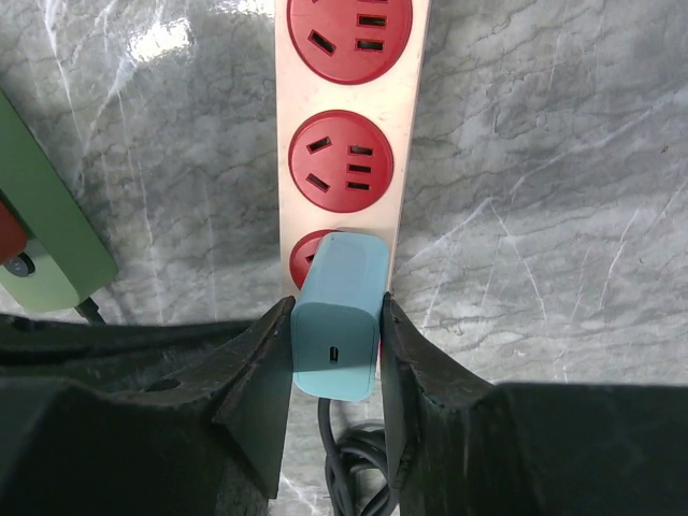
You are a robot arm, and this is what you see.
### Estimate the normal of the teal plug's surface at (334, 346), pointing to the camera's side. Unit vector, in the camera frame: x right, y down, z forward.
[-0.15, 0.48, -0.86]

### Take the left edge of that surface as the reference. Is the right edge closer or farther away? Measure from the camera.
Closer

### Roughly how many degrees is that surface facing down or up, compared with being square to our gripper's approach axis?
Up by 21 degrees

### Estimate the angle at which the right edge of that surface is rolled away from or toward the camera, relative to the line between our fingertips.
Toward by 7 degrees

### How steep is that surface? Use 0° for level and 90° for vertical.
5 degrees

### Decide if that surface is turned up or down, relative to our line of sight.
Down

